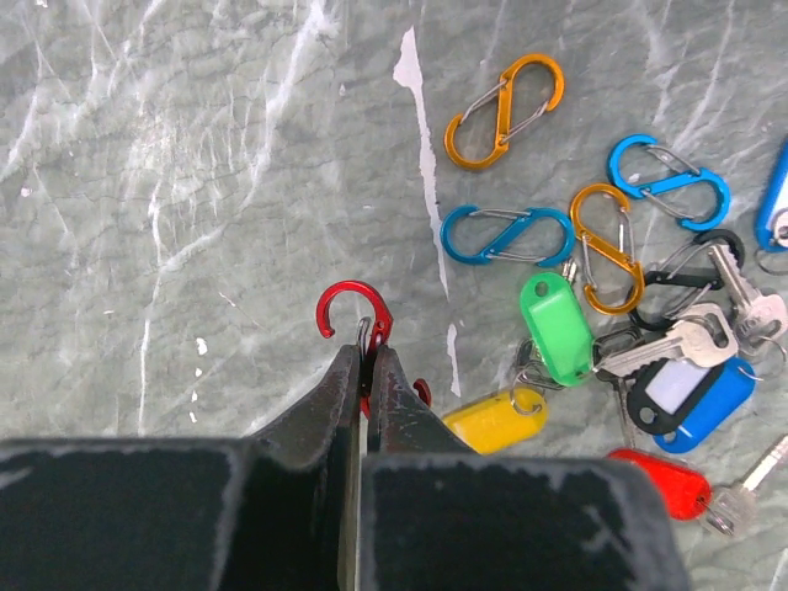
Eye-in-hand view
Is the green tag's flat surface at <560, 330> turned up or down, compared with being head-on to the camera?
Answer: down
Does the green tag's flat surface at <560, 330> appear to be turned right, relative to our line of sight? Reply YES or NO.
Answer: YES
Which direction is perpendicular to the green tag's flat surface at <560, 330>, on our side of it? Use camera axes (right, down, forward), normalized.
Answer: [0.11, 0.10, -0.99]
